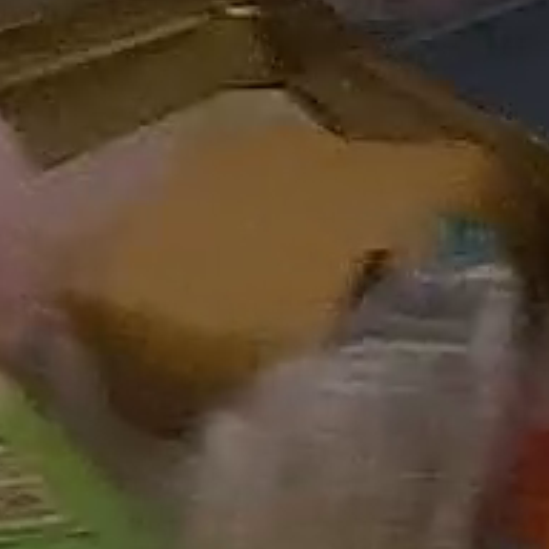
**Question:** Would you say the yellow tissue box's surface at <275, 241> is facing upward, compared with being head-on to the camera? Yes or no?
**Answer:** Yes.

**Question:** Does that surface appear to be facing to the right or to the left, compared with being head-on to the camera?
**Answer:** To the left.

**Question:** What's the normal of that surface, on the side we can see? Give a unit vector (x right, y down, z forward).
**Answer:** x=-0.28, y=-0.79, z=-0.55

